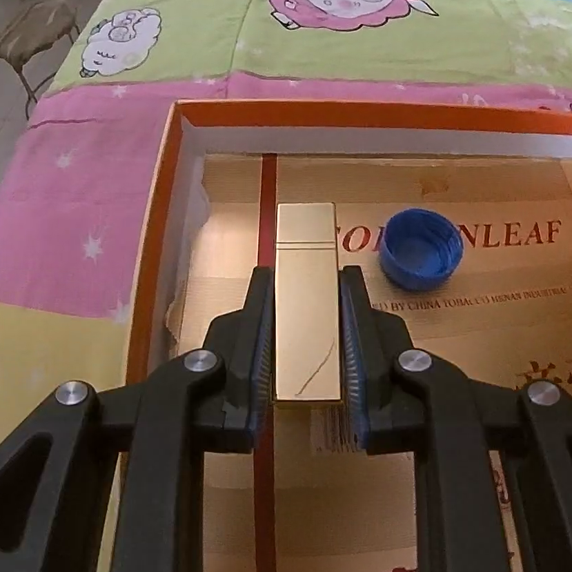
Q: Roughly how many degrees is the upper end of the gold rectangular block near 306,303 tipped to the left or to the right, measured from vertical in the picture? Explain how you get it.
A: Ends: upper 303,203; lower 309,402
Result: 2° left
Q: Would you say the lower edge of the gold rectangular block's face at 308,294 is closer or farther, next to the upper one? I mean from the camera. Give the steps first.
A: Normal (right, down, forward): x=-0.02, y=-0.36, z=-0.93
Result: closer
